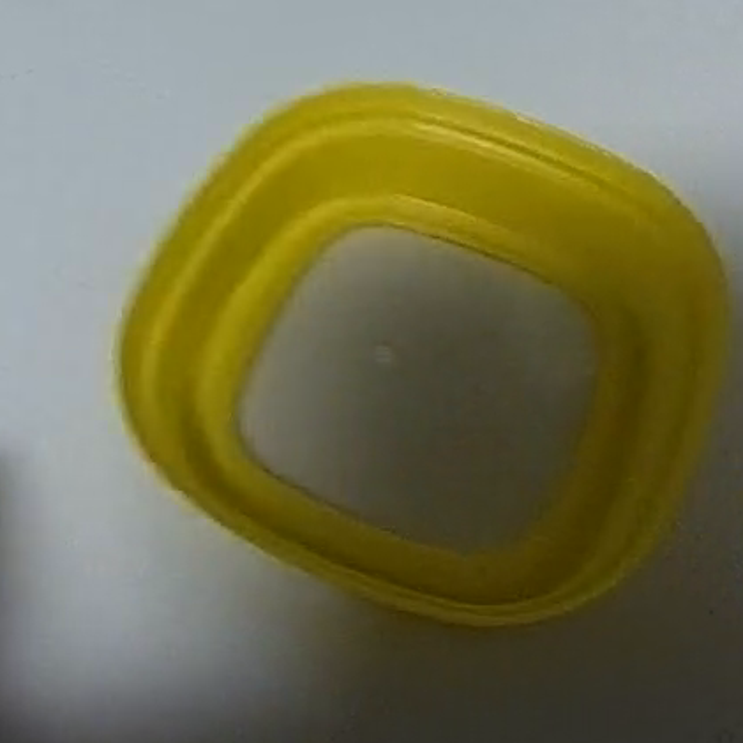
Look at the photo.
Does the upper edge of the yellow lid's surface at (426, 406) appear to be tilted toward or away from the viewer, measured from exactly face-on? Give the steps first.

Normal (right, down, forward): [0.06, -0.48, -0.88]
Result: away

